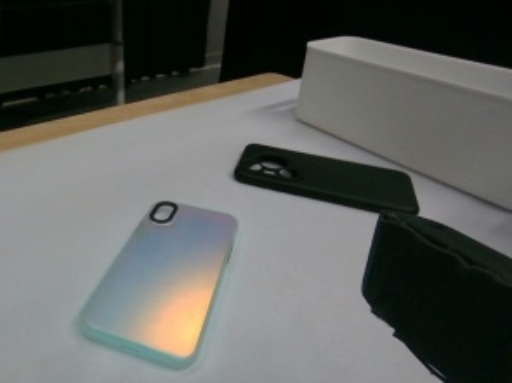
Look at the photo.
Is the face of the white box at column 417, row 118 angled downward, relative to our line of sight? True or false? true
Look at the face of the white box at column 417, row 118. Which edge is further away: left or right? left
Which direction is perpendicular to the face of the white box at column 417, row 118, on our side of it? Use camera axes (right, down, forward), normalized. [-0.70, 0.32, -0.64]
